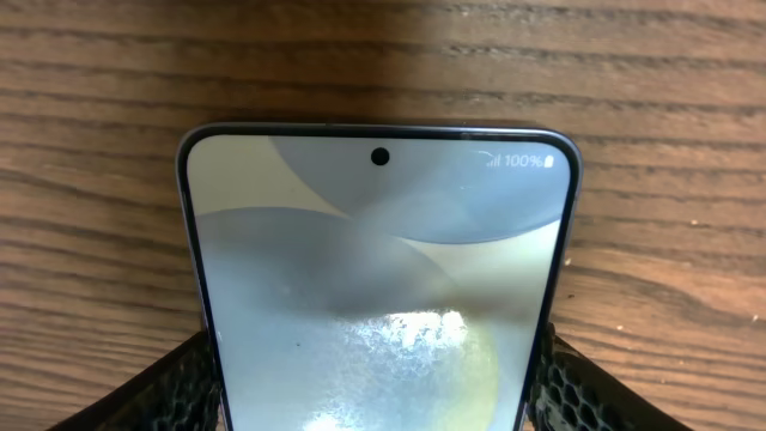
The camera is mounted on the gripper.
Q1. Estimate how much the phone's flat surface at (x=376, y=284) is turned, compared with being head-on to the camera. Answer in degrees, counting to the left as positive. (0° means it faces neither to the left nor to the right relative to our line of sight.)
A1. -1

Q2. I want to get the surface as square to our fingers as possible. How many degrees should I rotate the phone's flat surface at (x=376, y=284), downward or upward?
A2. Turn it 4° down

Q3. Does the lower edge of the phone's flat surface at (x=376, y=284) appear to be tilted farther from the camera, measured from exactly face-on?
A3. Yes

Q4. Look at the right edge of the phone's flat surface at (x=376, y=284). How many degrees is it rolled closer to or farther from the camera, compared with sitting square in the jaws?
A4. 2° farther

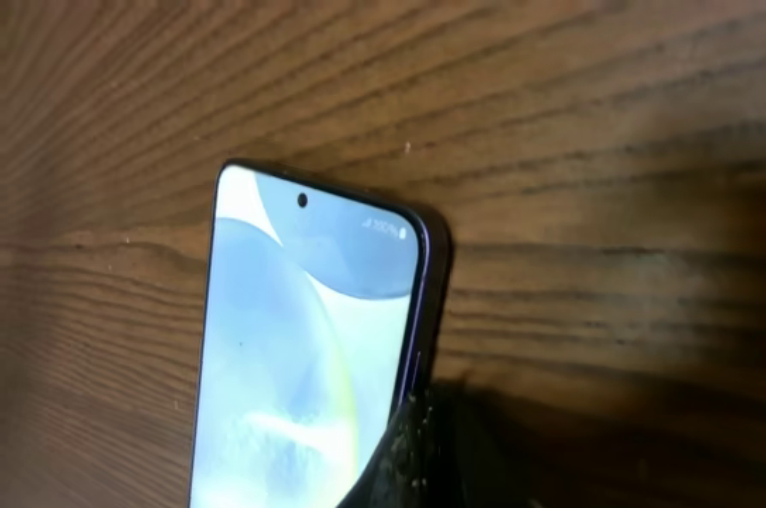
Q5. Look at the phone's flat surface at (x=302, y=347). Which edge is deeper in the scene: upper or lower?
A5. Lower

